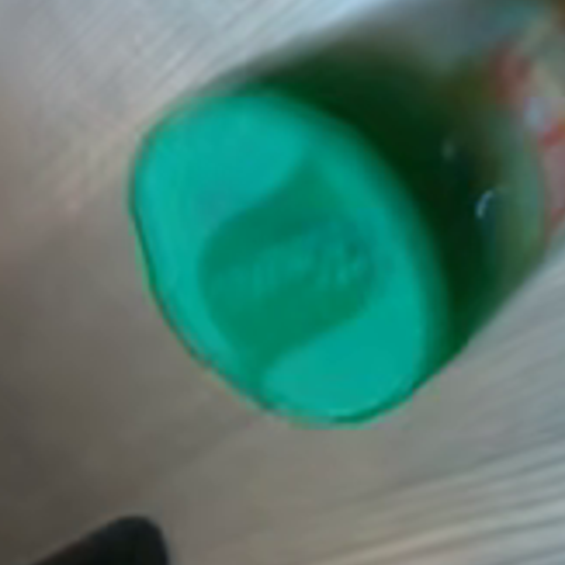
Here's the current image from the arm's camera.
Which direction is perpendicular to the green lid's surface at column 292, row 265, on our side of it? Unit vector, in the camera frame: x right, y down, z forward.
(-0.60, 0.45, -0.66)
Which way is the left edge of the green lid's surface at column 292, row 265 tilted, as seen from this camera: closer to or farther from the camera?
farther from the camera
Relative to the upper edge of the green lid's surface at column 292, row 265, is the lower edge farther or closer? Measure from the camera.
farther
